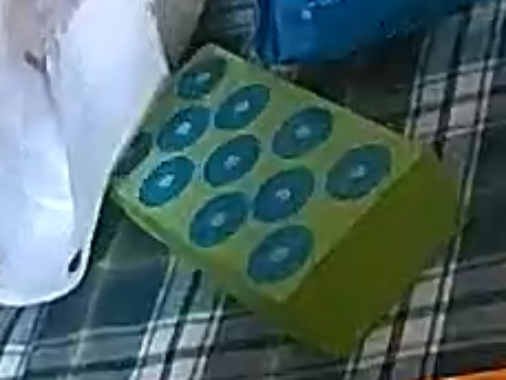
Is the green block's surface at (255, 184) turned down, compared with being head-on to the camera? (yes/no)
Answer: no
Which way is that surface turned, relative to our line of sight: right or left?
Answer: left
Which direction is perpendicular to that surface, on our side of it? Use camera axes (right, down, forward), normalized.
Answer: x=-0.51, y=-0.61, z=-0.60
